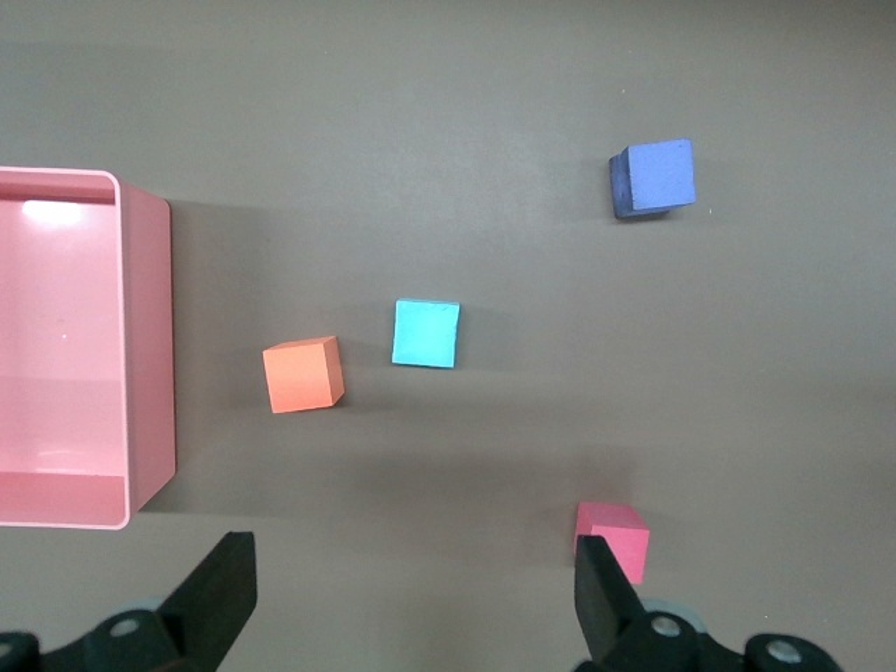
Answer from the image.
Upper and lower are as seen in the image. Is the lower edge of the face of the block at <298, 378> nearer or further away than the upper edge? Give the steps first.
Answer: Normal (right, down, forward): (0.02, 0.13, -0.99)
Result: further away
